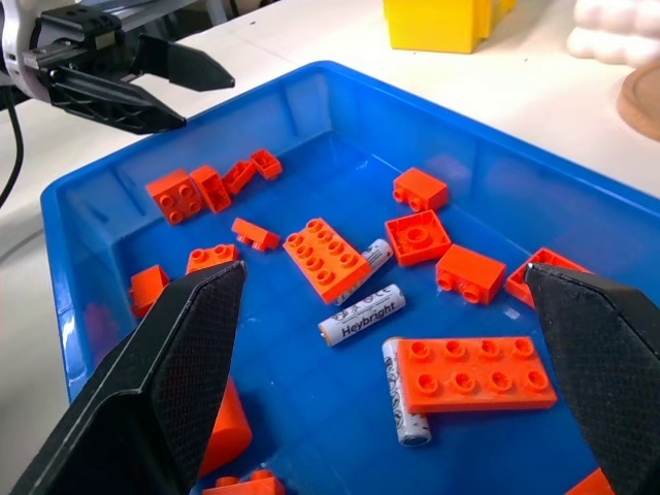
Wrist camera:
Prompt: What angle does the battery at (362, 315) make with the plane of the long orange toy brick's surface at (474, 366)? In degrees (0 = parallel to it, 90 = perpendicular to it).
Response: 7 degrees

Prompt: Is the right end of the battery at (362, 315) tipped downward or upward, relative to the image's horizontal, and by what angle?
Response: 29 degrees upward

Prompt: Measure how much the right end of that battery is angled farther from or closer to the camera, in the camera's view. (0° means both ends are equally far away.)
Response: 10 degrees farther from the camera

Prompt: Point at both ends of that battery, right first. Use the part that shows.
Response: (401, 293) and (322, 336)

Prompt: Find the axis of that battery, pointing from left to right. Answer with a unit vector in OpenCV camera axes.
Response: x=0.88, y=-0.45, z=0.17

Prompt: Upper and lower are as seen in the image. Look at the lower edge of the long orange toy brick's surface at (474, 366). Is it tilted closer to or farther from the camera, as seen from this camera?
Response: closer to the camera

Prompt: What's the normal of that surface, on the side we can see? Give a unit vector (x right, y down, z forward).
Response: x=-0.07, y=-0.68, z=-0.73

